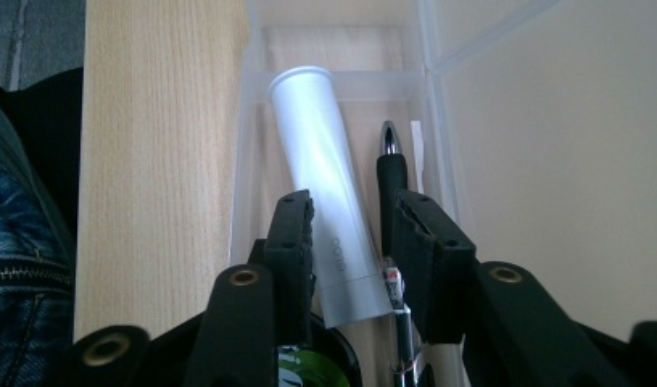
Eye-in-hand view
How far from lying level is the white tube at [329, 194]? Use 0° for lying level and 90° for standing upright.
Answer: 6 degrees
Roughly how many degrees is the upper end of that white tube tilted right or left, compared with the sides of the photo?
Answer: 14 degrees left
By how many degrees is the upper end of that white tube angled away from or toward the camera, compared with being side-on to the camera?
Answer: 12 degrees away from the camera
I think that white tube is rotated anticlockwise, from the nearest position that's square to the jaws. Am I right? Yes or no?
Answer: Yes
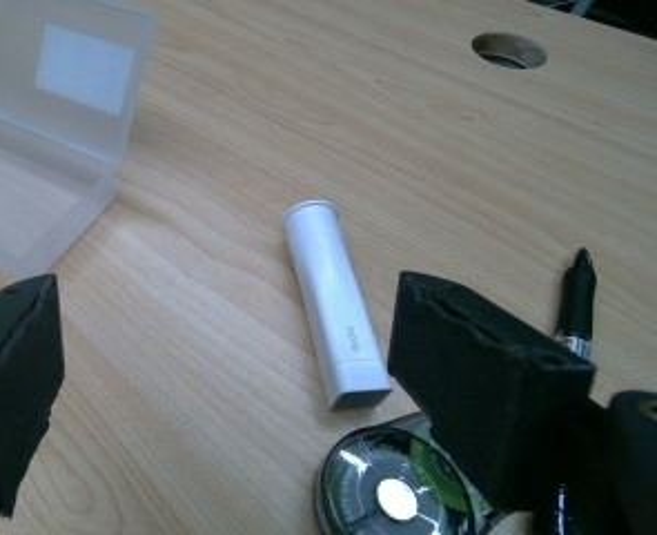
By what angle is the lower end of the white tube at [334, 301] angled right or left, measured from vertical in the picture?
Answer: 16 degrees right
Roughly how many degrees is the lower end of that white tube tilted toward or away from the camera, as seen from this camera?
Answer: 29 degrees toward the camera
